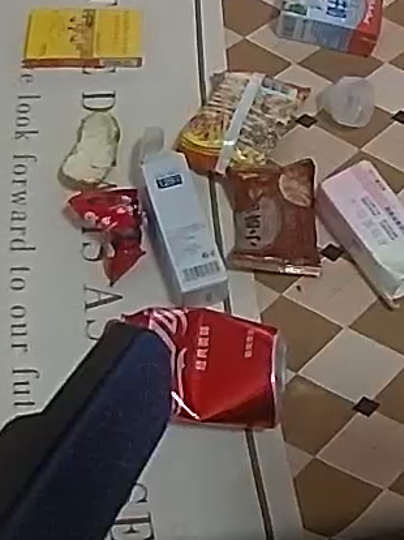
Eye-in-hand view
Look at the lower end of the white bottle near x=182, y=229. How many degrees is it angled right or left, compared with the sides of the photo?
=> Right by 18°.
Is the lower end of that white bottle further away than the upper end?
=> No.
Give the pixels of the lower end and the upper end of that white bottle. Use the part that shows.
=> x=210, y=311 and x=157, y=147
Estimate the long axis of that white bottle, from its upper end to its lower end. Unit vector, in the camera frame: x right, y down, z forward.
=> x=0.29, y=0.88, z=-0.37
